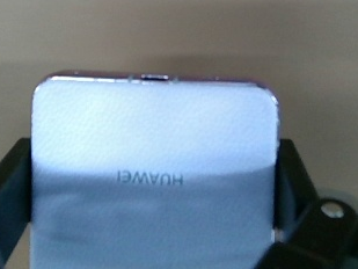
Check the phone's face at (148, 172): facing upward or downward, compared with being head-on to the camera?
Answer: down
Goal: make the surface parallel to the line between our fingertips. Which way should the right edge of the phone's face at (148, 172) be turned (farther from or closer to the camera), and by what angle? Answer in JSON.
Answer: {"turn": "farther", "degrees": 2}
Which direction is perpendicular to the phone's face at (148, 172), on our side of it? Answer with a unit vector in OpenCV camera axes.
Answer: (-0.06, 0.33, -0.94)
